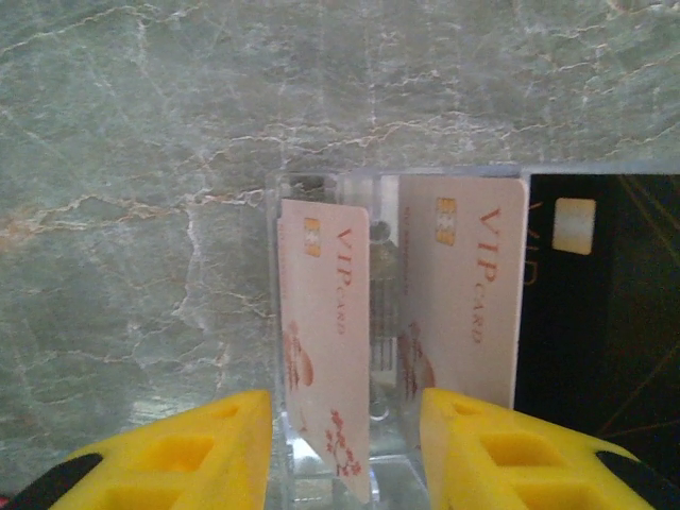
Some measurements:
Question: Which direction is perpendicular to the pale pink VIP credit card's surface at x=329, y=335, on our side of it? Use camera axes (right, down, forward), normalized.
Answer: x=-0.83, y=0.13, z=-0.54

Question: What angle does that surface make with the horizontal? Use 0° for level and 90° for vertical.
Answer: 61 deg

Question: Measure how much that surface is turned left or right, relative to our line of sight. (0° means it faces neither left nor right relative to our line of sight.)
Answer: 60 deg left

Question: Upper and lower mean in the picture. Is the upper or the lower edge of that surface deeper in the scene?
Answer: Lower

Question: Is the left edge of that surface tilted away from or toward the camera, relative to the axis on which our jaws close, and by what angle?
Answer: 56 deg away

